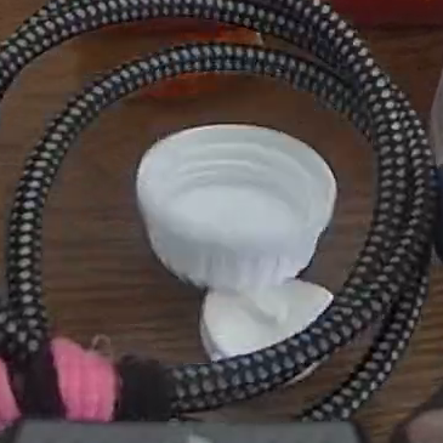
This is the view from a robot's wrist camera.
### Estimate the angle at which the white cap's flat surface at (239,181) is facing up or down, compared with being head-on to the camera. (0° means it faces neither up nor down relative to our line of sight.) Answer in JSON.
{"direction": "up", "degrees": 32}

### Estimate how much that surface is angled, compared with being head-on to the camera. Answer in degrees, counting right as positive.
0

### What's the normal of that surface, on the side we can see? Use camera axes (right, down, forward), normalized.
(-0.01, -0.49, -0.87)

